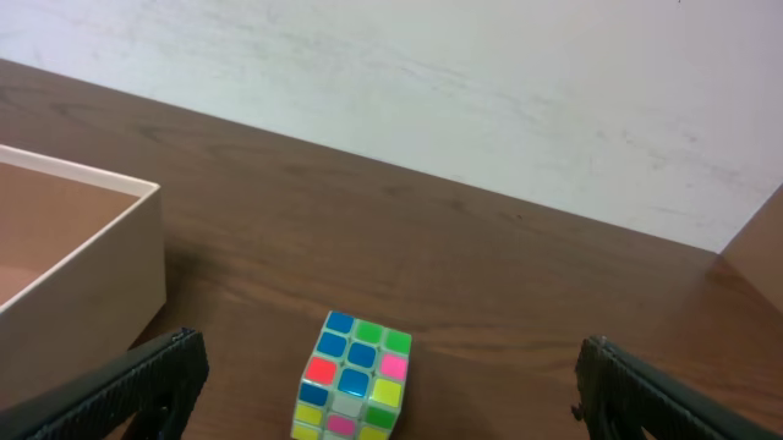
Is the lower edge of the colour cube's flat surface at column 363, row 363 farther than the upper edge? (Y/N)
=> N
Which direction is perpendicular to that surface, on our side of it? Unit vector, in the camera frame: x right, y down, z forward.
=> [0.25, -0.82, -0.52]
